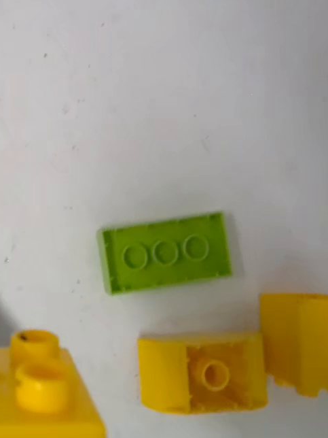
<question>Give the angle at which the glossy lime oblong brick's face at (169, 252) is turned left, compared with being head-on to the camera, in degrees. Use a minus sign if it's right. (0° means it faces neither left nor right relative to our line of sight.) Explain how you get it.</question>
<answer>Normal (right, down, forward): (0.36, -0.05, -0.93)
Result: -22</answer>
